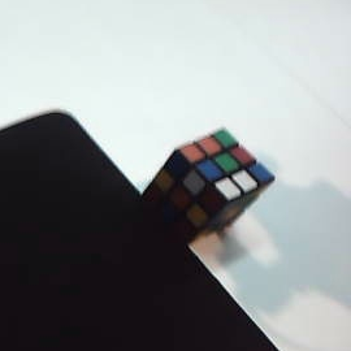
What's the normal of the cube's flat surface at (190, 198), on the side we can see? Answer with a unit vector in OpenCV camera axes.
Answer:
(-0.59, 0.28, -0.75)
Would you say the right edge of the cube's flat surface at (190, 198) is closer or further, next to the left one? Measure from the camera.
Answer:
Closer.
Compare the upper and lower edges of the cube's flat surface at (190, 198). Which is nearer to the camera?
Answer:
Upper.
